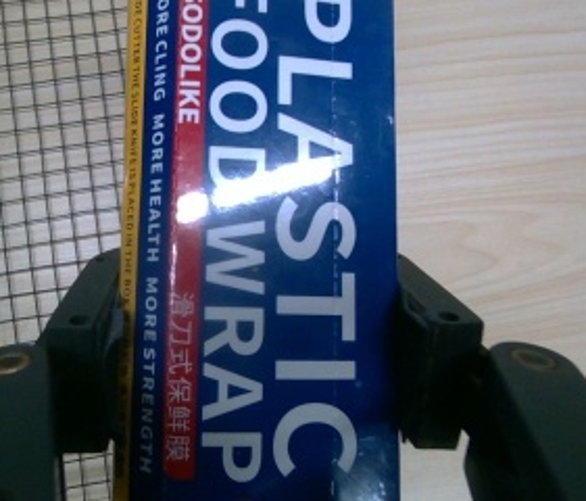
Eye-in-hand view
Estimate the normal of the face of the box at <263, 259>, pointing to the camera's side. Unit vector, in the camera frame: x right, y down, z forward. [0.28, -0.12, -0.95]
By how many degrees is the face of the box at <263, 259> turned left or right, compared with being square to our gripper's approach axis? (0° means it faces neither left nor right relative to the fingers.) right by 5 degrees
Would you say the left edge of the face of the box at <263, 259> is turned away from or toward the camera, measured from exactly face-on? toward
